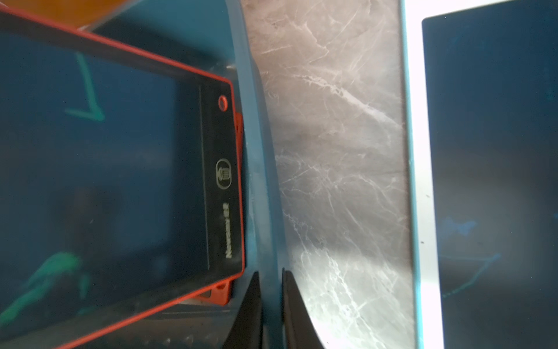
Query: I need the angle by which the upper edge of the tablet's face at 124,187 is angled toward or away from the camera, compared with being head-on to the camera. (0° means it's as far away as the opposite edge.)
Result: 2 degrees away.
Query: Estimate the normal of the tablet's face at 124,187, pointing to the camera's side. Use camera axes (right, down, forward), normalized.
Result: x=0.70, y=-0.09, z=-0.71
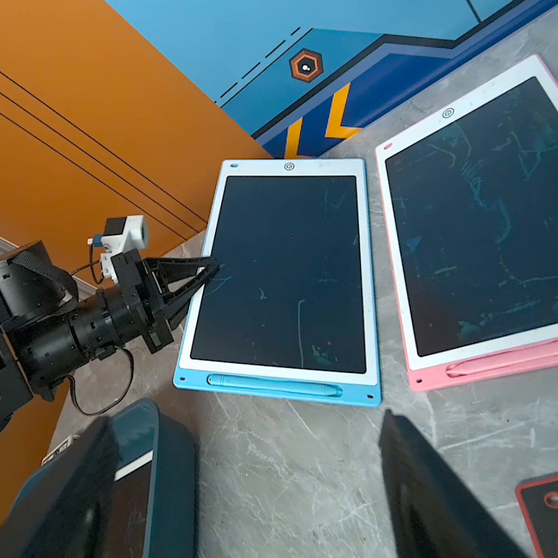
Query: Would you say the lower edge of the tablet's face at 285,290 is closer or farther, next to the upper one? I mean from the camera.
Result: Closer.
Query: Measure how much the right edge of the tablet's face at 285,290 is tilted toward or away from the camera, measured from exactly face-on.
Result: 4 degrees toward.
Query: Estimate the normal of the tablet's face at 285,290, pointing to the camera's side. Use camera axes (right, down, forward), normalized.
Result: x=-0.07, y=-0.48, z=-0.87
